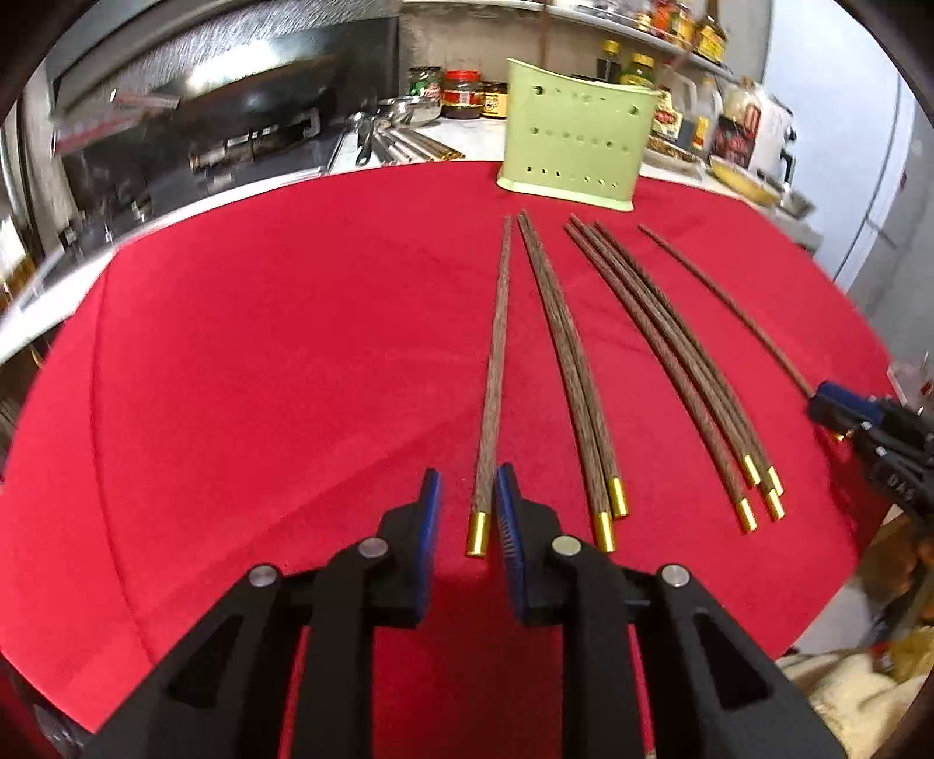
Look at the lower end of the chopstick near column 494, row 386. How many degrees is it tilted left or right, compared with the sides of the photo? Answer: Left by 5 degrees.
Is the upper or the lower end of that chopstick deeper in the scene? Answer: Upper.
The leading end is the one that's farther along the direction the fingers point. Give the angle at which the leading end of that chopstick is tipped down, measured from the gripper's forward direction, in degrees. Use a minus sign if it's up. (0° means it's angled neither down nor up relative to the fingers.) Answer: -38
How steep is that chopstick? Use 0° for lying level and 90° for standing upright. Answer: 0 degrees.
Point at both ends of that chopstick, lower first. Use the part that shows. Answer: column 475, row 557 and column 508, row 215
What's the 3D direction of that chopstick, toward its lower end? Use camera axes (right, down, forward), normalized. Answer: (-0.12, 0.77, -0.62)
